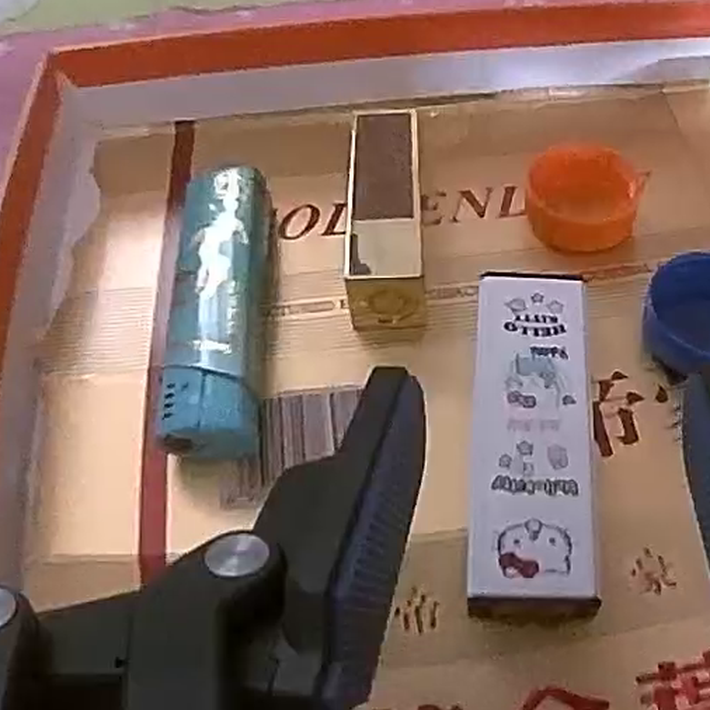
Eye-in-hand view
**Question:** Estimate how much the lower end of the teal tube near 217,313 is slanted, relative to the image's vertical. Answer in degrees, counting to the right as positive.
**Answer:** -6

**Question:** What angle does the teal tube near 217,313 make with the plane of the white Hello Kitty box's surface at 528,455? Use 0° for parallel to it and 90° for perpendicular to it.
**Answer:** 4 degrees

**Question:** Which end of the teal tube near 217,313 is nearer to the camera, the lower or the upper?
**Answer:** The lower end

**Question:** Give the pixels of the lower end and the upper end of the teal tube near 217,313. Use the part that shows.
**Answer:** 204,462 and 238,165

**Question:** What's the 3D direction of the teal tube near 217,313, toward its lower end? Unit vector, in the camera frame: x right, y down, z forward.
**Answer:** (0.02, 0.80, -0.60)

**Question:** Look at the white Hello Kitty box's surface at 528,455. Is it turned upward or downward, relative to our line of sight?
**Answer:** Upward

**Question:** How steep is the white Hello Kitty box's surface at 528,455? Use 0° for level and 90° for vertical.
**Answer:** 1 degree

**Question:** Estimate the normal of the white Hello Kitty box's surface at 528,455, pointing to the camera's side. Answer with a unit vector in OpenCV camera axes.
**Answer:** (-0.08, -0.54, -0.83)

